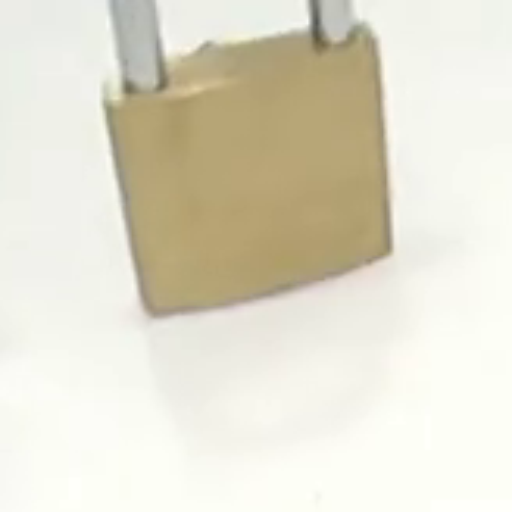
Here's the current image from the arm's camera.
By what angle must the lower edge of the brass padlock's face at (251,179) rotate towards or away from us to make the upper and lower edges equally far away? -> turn it towards us by 18 degrees
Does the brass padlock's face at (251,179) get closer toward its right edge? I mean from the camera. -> nope
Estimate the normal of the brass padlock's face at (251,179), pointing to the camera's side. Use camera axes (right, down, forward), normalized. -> [0.21, 0.33, -0.92]
